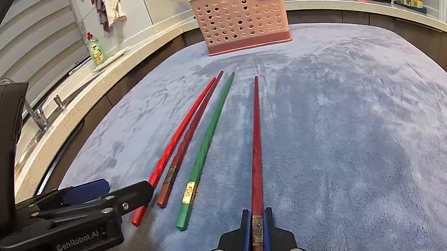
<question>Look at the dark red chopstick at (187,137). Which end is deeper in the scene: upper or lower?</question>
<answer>The upper end.</answer>
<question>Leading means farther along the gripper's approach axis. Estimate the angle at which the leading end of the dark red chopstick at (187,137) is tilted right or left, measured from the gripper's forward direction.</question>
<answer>6 degrees right.</answer>
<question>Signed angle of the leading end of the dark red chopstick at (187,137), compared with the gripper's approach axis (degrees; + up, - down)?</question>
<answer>36</answer>
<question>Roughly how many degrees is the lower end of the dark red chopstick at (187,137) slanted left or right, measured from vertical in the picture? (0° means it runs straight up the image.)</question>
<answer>25 degrees left.</answer>
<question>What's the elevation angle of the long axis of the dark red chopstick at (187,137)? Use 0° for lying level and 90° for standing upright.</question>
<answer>1 degree.</answer>
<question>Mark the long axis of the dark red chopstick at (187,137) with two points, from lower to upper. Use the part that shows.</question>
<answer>(159,207) and (222,70)</answer>
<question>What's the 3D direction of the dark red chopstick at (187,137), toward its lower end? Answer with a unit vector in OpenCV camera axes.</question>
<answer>x=-0.20, y=0.63, z=-0.75</answer>
